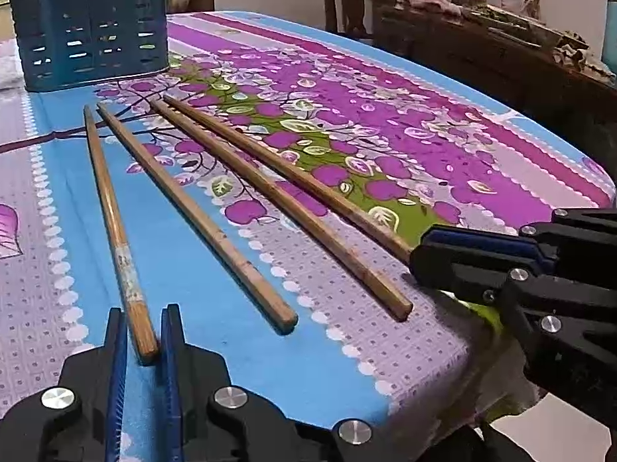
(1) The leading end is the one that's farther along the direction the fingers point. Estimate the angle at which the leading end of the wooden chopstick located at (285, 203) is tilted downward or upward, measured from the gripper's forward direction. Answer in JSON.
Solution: {"direction": "up", "degrees": 18}
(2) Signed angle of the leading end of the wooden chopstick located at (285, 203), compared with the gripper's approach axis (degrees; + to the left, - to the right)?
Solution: 22
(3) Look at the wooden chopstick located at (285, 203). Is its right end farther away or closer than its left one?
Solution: closer
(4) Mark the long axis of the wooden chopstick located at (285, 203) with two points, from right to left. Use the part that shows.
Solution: (409, 315) and (152, 99)
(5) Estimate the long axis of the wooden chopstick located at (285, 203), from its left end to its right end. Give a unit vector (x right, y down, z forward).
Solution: x=0.64, y=0.55, z=-0.54
